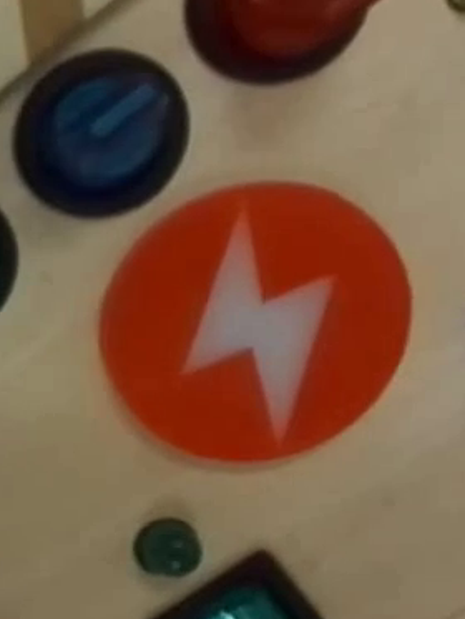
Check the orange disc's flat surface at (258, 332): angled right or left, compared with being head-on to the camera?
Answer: Right
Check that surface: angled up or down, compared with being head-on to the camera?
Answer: Down
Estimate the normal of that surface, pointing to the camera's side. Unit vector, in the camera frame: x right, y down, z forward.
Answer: [0.35, 0.12, -0.93]
